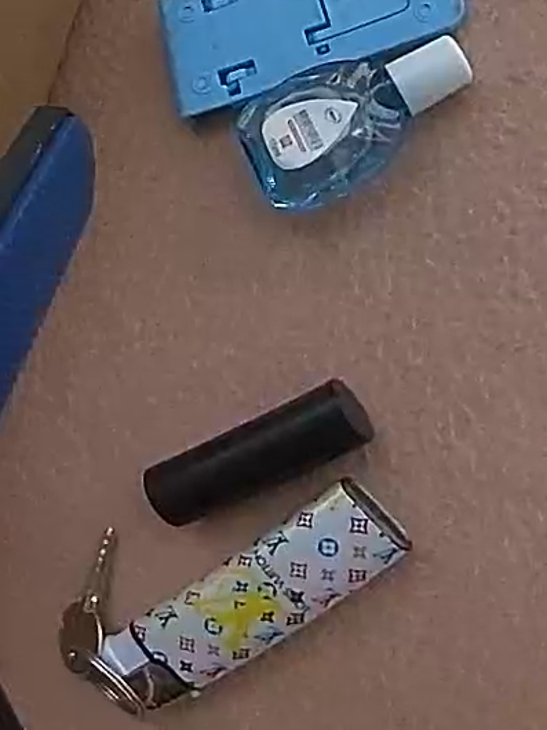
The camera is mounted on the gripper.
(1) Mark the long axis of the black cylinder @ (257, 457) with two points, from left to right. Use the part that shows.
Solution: (151, 505) and (360, 403)
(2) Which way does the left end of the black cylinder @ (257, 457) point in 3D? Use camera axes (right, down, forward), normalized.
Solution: (-0.83, 0.48, 0.29)
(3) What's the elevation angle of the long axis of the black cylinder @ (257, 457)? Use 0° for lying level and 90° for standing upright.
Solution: 0°.
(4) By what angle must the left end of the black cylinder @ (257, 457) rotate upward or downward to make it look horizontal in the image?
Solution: Turn it up by 26°.
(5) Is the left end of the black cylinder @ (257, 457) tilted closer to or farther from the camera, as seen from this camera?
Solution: Farther.
